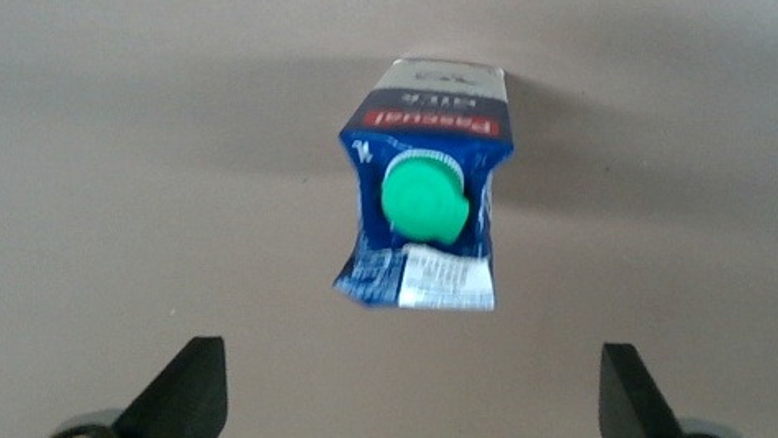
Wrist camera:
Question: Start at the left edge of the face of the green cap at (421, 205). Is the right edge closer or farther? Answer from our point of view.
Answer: Closer

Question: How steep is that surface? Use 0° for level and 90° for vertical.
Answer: 6 degrees

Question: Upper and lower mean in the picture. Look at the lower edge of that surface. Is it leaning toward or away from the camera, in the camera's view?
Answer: Away

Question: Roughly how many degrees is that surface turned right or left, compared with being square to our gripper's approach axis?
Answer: 8 degrees left

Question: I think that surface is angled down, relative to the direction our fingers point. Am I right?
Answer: Yes

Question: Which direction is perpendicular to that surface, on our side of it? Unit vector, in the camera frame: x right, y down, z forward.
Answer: x=-0.23, y=0.35, z=-0.91

